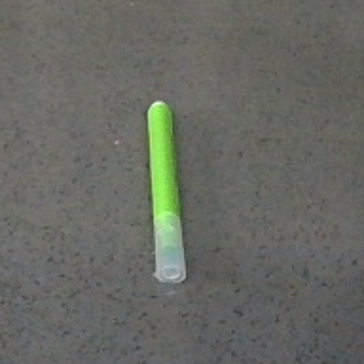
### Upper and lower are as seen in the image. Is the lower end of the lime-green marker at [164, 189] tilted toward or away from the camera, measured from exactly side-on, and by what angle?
Toward by 45°.

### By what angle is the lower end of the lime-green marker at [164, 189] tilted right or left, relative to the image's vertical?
Right by 4°.

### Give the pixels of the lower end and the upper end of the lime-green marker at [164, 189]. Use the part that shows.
[170, 281] and [159, 101]

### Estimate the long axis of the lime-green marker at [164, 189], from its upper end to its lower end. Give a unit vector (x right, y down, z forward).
(0.06, 0.71, -0.70)

